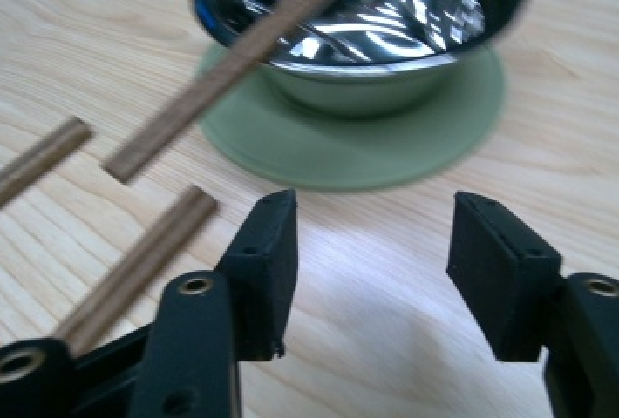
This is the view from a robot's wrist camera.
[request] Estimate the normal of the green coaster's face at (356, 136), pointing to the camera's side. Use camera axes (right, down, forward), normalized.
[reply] (-0.12, -0.53, -0.84)
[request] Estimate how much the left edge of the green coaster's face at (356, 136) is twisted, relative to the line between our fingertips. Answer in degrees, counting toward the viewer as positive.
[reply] -3
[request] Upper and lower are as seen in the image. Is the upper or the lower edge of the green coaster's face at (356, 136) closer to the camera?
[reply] Lower
